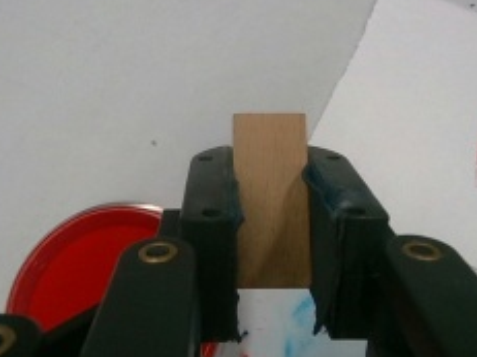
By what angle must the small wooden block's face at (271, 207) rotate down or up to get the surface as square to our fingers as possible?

Turn it down by 15 degrees.

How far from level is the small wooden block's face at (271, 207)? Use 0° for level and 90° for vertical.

21 degrees.

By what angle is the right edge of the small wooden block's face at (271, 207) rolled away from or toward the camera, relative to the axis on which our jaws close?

Away from the camera by 2 degrees.

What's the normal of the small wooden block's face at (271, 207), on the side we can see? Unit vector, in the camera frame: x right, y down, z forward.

(0.03, -0.04, -1.00)

